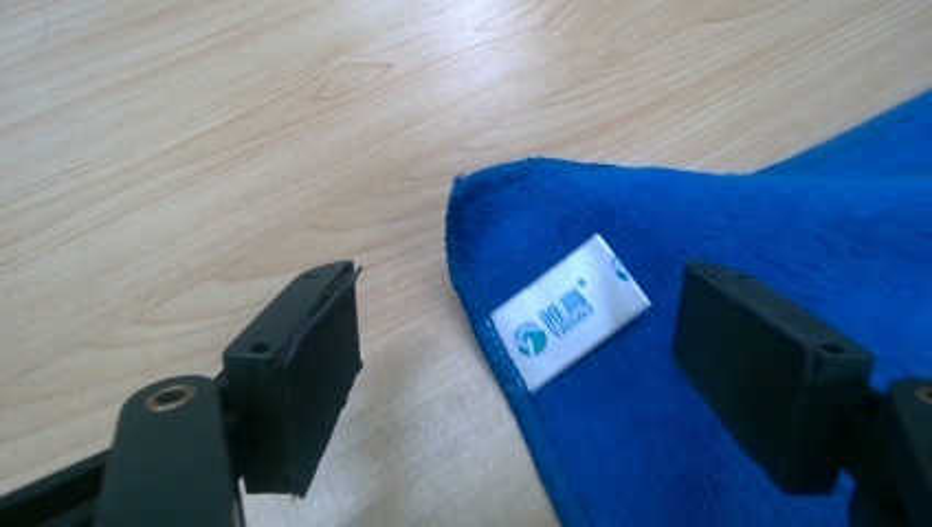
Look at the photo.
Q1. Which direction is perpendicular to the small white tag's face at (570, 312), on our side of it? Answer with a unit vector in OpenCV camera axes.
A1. [-0.08, -0.40, -0.91]

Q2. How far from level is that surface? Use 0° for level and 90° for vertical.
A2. 6 degrees

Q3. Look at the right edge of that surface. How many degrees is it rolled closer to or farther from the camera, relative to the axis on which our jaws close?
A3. closer by 4 degrees

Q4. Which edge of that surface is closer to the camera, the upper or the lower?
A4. lower

